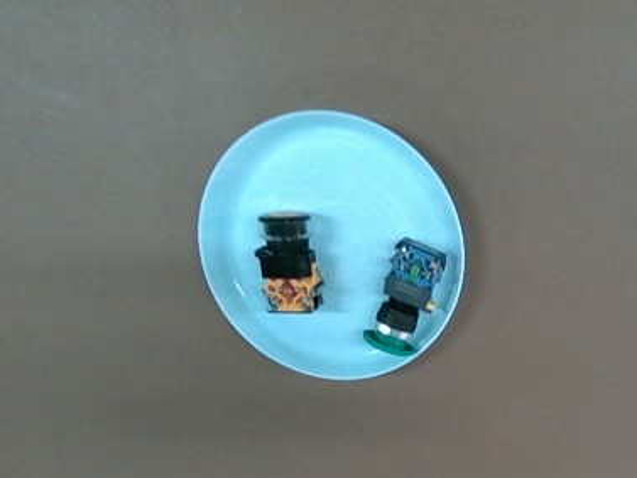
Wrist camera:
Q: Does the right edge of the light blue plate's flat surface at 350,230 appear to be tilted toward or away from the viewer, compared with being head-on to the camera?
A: Toward.
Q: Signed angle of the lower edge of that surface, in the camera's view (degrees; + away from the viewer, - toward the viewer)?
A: 8
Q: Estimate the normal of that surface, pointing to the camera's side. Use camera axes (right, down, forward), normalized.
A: x=-0.26, y=0.14, z=-0.96
